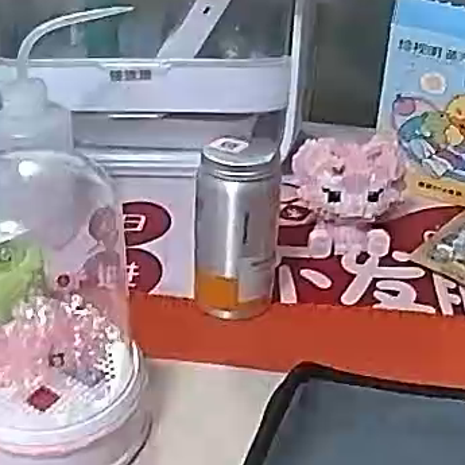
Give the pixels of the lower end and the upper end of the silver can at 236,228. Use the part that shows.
230,318 and 242,138
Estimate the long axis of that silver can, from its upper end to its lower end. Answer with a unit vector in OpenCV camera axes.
x=-0.05, y=0.89, z=0.45
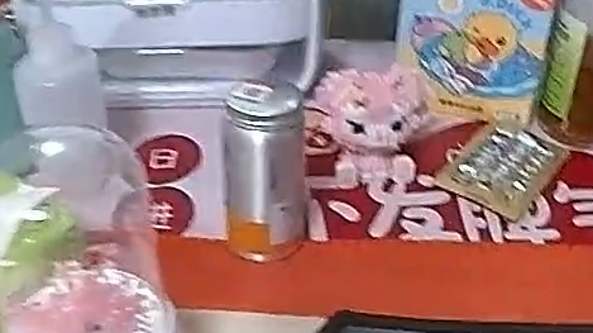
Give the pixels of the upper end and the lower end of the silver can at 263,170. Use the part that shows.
260,81 and 267,259
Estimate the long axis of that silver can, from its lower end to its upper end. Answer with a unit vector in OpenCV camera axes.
x=-0.01, y=-0.86, z=-0.50
